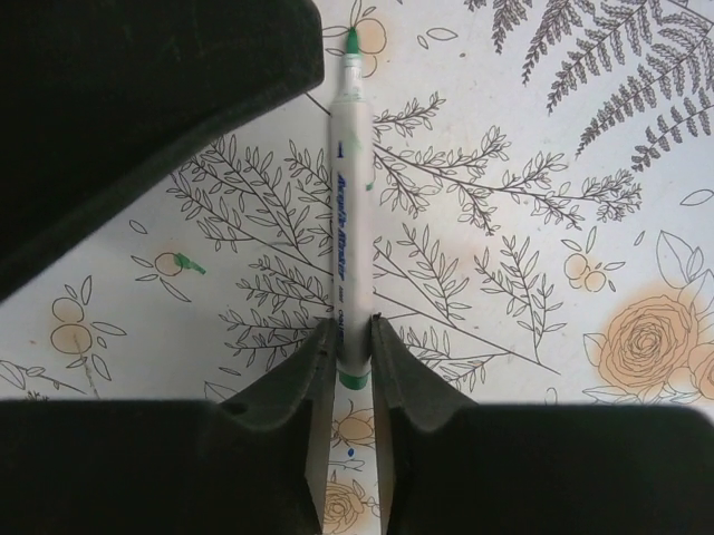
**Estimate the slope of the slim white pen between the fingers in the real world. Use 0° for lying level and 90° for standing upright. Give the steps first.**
Ends: lower (354, 389); upper (351, 28)
Axis, upper to lower (right, down, forward): (0.01, 0.97, 0.25)
Up: (0.11, 0.27, -0.96)
Result: 1°

